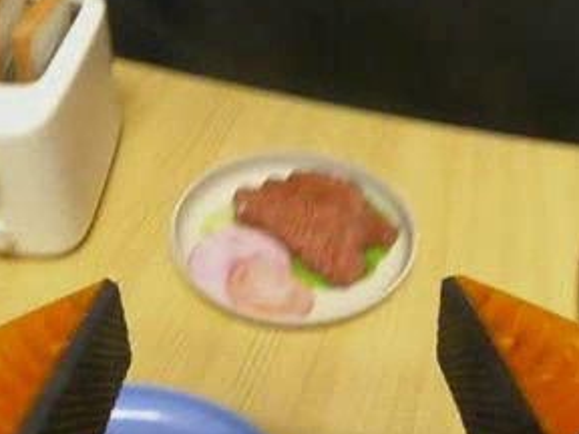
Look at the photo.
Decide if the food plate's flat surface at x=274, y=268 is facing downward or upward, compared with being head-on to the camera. Upward
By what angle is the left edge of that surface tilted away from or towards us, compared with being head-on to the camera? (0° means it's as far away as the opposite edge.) Towards us by 2 degrees
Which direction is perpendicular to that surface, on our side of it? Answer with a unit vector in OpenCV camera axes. x=0.04, y=-0.56, z=-0.82
